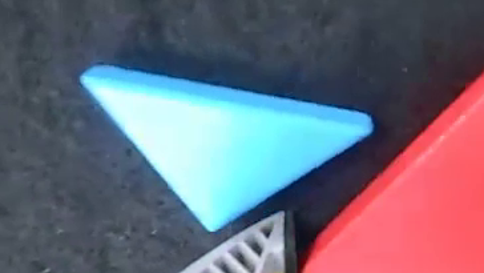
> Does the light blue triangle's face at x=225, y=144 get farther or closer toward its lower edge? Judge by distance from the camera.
Farther
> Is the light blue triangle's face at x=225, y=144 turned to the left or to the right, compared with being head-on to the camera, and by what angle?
To the left by 7°
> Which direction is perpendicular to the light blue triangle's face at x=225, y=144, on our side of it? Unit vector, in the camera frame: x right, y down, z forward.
[-0.09, 0.38, -0.92]
